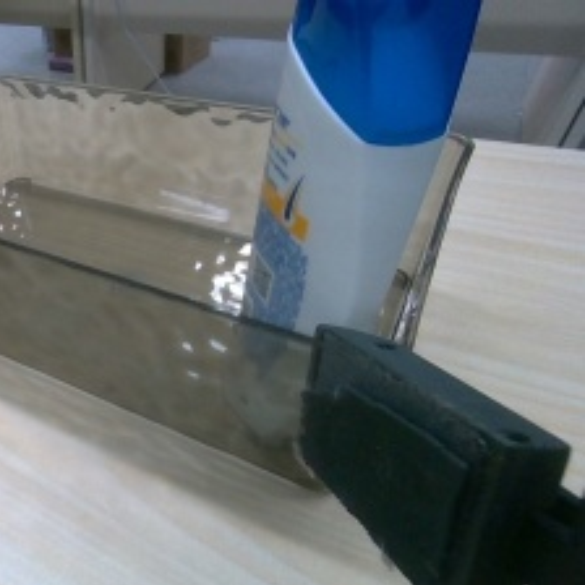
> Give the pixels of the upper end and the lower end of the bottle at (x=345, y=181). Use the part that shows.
(x=396, y=1) and (x=302, y=333)
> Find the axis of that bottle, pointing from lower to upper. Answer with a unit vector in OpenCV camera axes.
x=0.18, y=-0.81, z=-0.56
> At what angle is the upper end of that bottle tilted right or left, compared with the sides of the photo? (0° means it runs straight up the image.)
right by 16 degrees
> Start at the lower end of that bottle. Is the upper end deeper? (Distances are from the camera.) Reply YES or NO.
NO
